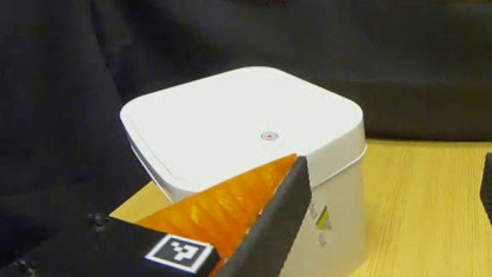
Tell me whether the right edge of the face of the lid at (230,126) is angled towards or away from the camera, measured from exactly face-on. towards the camera
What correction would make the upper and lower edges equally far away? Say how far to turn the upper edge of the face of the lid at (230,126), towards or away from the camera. turn it 57 degrees towards the camera
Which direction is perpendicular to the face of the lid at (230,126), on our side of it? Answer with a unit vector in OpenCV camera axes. x=-0.18, y=-0.80, z=-0.57
